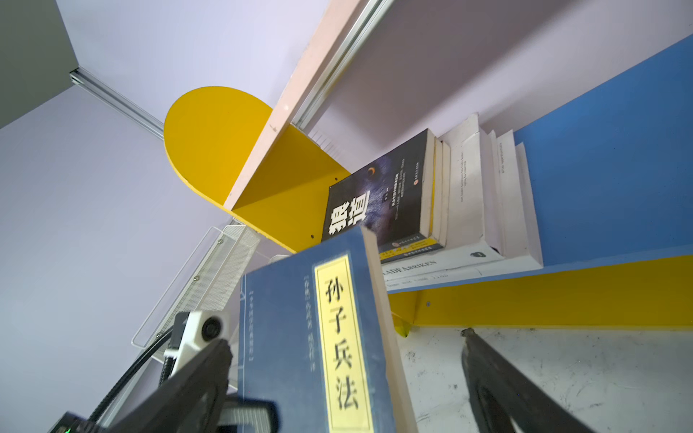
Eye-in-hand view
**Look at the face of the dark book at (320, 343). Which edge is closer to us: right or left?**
the right edge

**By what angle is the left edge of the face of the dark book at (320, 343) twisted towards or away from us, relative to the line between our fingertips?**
away from us by 35 deg

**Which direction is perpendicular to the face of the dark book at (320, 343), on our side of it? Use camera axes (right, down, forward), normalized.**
[-0.56, -0.29, -0.77]

